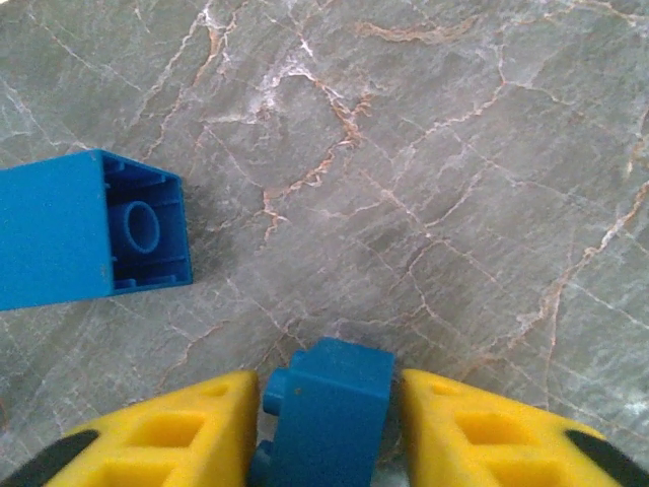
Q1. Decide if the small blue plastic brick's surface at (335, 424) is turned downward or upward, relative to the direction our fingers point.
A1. upward

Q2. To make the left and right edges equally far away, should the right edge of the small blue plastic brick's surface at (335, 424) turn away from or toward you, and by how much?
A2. turn it away from me by 4 degrees

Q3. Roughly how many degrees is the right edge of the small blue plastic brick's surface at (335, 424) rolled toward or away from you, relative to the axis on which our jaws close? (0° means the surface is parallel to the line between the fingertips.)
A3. toward me by 4 degrees

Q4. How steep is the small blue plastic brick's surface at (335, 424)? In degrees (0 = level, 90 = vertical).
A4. 8 degrees

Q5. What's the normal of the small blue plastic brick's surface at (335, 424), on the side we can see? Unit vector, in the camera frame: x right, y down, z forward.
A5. (-0.08, 0.03, -1.00)

